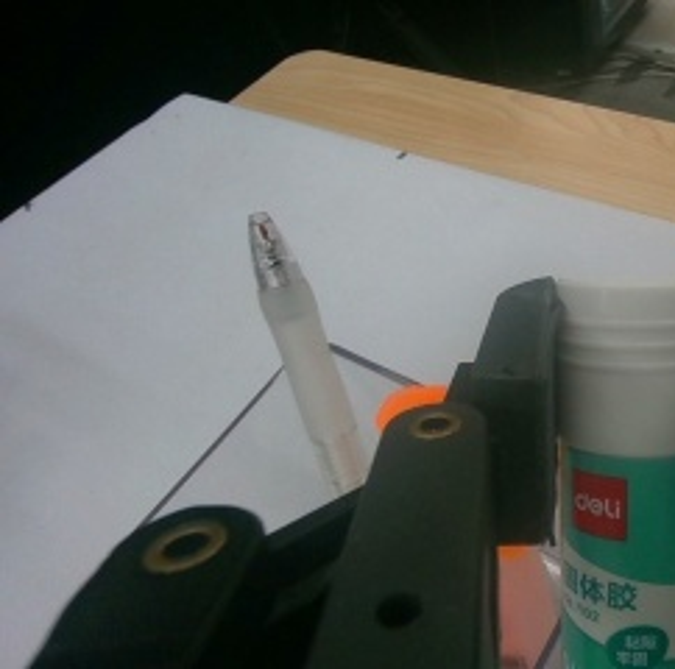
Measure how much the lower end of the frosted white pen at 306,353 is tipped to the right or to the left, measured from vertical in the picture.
20 degrees to the right

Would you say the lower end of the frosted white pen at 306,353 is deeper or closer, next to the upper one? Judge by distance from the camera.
deeper

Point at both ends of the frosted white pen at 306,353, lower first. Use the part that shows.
354,487 and 257,213

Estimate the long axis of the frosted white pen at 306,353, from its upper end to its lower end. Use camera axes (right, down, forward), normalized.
x=0.28, y=0.91, z=0.30

